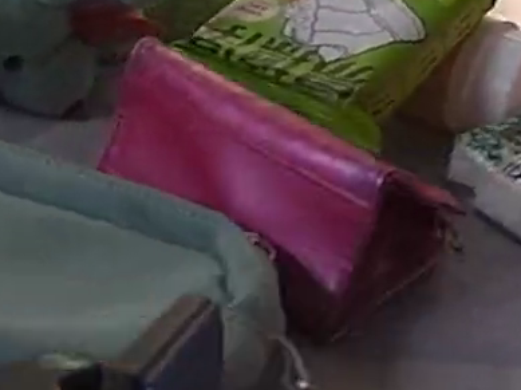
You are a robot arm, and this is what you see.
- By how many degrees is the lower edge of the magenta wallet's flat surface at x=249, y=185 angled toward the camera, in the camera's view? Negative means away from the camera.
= -1
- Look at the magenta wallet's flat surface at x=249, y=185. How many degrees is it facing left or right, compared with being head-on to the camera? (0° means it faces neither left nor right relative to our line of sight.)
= left by 36 deg
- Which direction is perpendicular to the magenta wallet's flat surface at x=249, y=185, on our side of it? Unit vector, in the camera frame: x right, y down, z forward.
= x=-0.57, y=0.02, z=-0.82
